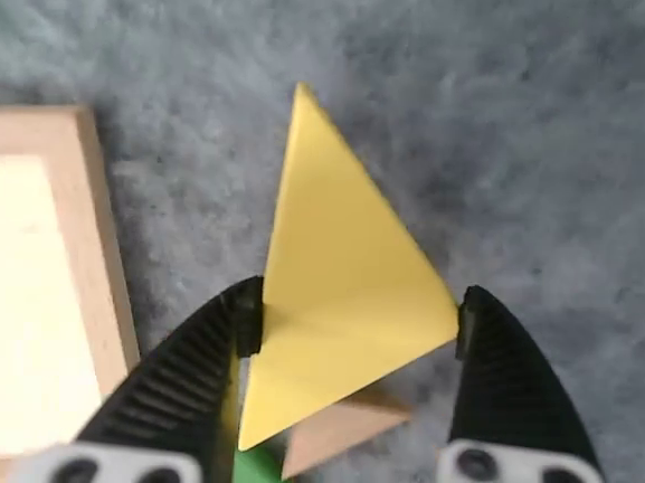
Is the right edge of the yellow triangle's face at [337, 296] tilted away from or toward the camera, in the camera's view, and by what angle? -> toward by 2 degrees
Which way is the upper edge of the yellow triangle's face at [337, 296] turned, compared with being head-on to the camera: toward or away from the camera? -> toward
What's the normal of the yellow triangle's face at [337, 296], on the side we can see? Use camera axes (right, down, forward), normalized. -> [-0.05, 0.42, -0.91]
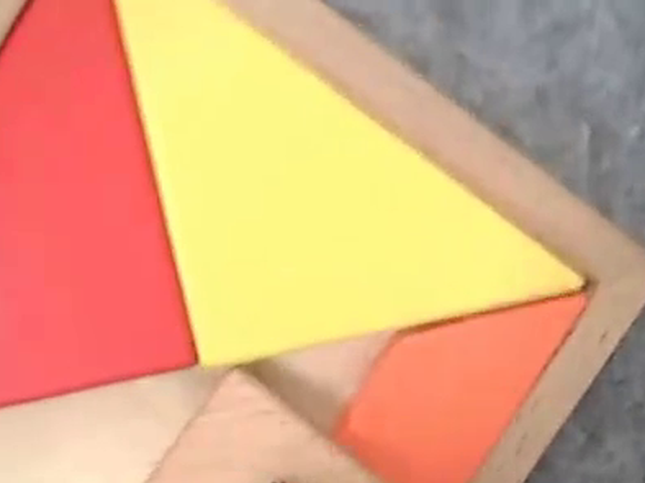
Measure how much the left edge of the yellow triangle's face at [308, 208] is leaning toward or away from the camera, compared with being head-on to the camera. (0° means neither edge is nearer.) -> toward by 4 degrees
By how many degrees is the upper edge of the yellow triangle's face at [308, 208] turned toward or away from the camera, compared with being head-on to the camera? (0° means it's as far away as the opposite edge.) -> away by 5 degrees
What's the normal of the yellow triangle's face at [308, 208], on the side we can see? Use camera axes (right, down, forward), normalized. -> [0.09, -0.04, -1.00]
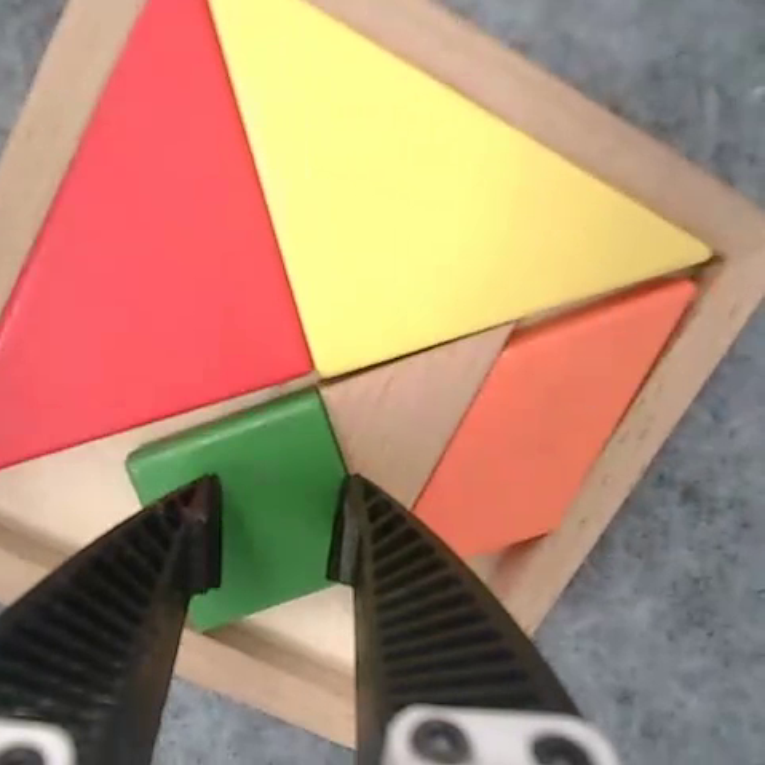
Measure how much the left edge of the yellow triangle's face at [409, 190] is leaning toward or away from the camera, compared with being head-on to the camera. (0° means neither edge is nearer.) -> toward by 13 degrees
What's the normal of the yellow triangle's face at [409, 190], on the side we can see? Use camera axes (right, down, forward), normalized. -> [0.19, 0.24, -0.95]
